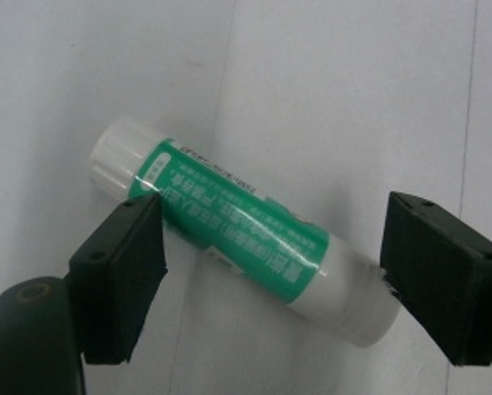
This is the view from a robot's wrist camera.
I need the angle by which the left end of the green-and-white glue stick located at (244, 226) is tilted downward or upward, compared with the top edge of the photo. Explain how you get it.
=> Ends: left (104, 132); right (390, 325)
Result: Up by 34°
